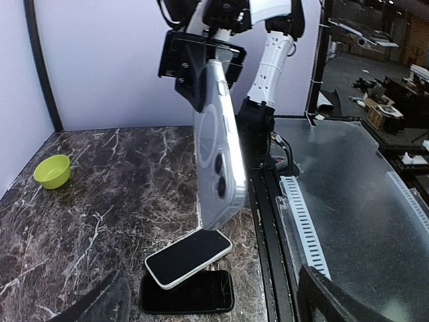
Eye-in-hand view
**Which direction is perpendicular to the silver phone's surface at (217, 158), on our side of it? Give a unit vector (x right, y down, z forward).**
[-0.93, -0.12, -0.35]

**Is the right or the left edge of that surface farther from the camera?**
Left

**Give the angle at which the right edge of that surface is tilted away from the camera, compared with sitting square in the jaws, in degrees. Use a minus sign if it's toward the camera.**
-68

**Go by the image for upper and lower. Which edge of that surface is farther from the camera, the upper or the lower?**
Upper

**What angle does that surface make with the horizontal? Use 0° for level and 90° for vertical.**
72°

